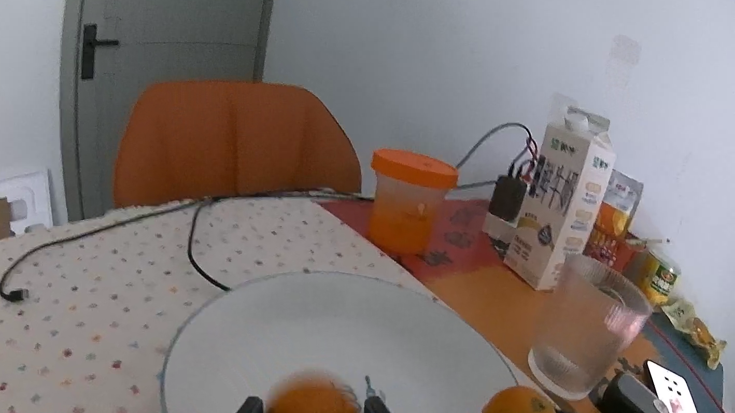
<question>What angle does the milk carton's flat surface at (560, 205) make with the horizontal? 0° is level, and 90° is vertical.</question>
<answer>89°</answer>
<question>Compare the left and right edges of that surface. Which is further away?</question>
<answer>Left</answer>
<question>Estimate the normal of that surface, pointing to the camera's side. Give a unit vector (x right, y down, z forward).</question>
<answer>(-0.89, -0.03, -0.45)</answer>
